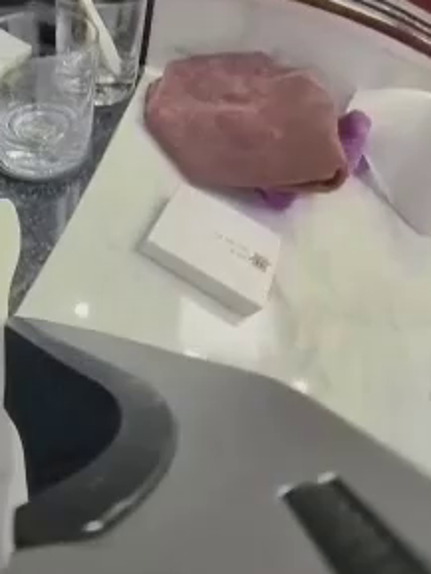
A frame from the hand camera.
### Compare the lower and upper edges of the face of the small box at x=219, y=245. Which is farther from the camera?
The upper edge

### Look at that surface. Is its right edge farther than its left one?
Yes

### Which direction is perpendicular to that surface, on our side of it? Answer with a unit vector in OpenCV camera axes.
x=0.39, y=-0.36, z=-0.85

